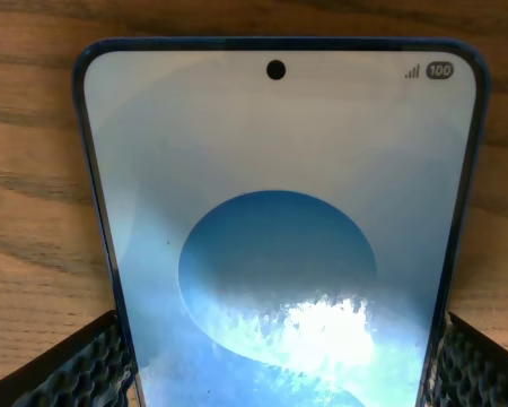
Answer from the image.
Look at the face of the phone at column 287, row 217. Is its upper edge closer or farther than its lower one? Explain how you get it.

Normal (right, down, forward): x=-0.09, y=0.38, z=-0.92
Result: closer

